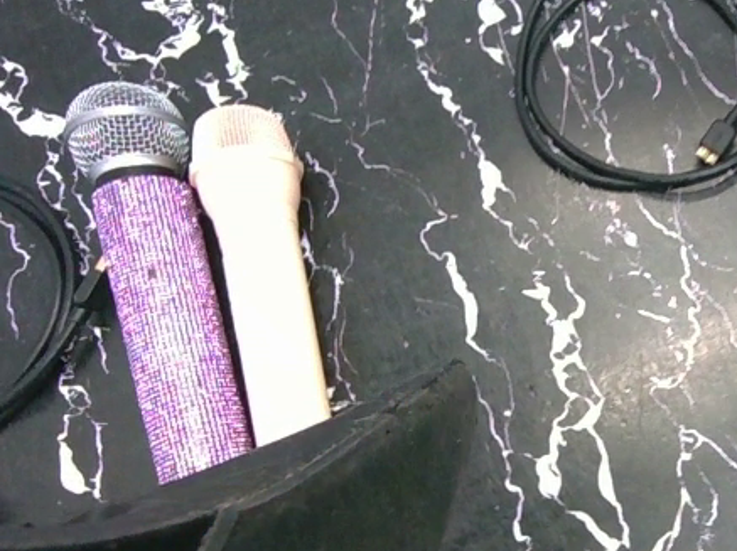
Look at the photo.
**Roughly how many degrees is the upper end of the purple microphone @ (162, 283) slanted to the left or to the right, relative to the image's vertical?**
14 degrees to the left

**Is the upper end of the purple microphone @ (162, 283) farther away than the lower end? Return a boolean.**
true

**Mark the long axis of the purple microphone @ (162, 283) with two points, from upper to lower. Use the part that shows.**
(111, 83) and (209, 470)

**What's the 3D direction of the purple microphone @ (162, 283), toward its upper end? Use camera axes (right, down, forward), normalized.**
[-0.25, -0.91, 0.31]

